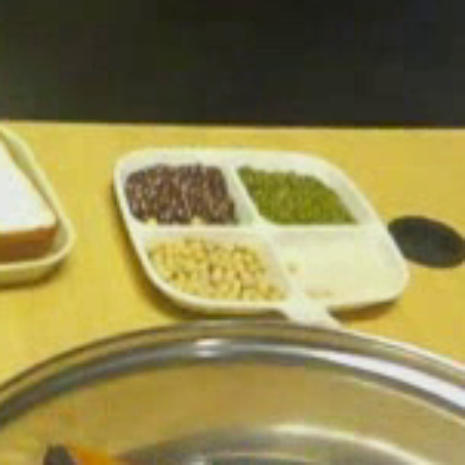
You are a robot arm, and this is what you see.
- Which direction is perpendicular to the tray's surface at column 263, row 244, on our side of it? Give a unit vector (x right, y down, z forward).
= x=0.21, y=-0.79, z=-0.57
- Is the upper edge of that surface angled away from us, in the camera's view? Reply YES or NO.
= YES
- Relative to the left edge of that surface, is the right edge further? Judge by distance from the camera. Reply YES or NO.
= YES
